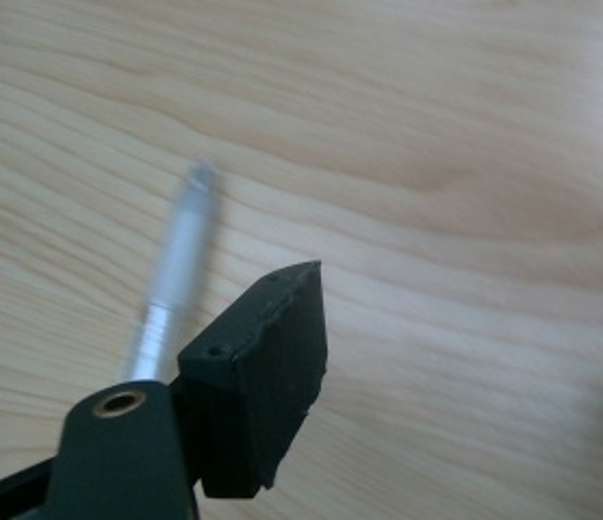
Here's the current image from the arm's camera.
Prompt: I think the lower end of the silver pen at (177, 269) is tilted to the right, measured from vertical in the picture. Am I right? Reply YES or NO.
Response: NO

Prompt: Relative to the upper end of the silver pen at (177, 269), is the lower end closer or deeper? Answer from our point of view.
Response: Closer.

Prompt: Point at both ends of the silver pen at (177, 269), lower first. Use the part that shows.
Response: (146, 382) and (206, 162)

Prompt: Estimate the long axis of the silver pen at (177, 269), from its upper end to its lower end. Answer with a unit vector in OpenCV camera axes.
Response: x=-0.11, y=0.88, z=-0.46

